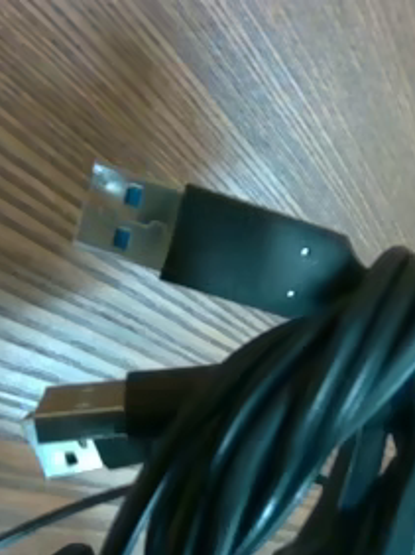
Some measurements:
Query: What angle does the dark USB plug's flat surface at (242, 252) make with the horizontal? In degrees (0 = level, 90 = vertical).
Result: 38 degrees
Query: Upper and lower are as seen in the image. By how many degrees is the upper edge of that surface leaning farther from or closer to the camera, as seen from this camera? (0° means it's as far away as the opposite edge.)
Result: Closer to the camera by 12 degrees
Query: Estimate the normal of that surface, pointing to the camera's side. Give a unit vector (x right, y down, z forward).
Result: (0.02, 0.24, -0.97)
